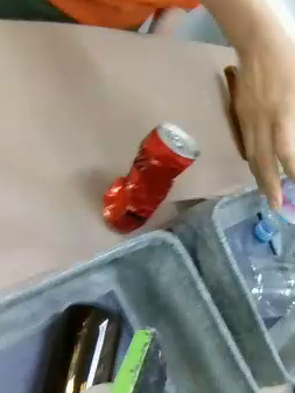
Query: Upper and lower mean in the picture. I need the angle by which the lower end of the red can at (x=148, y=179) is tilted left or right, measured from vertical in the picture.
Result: left by 34°
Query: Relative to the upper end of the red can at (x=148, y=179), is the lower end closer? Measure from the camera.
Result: no
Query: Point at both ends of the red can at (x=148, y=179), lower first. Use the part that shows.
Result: (x=115, y=229) and (x=182, y=129)
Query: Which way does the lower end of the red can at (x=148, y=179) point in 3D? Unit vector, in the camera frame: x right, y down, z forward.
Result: (-0.45, 0.65, 0.61)
